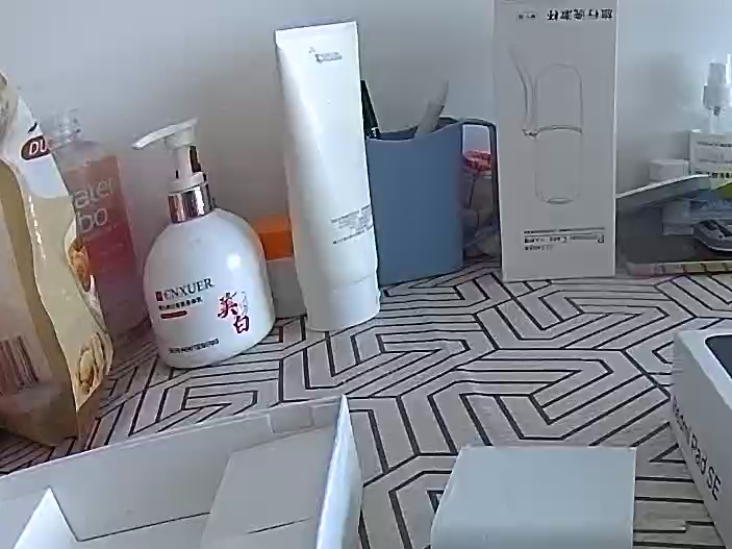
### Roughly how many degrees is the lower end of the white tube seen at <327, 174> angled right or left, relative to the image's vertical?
5° right

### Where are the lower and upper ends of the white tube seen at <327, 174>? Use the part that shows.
<345, 327> and <317, 22>

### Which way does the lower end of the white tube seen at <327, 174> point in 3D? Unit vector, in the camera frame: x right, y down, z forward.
x=0.15, y=0.96, z=0.23

